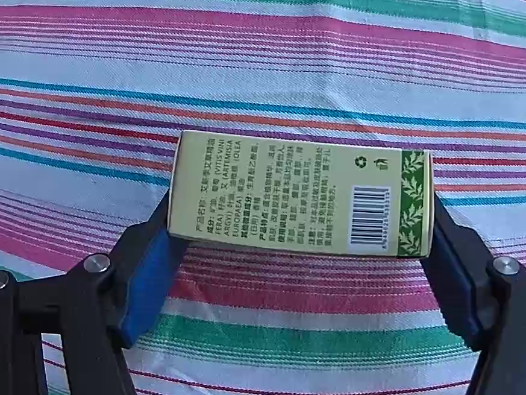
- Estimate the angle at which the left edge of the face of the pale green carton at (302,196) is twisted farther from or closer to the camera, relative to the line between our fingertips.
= 1° farther
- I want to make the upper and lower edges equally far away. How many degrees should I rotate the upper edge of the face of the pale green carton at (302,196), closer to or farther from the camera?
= turn it 5° closer to the camera
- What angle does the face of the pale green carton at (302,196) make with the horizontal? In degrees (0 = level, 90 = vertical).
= 5°
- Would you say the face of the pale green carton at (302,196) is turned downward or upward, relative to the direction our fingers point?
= up
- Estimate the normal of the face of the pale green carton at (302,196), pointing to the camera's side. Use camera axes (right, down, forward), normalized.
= [-0.11, -0.09, -0.99]
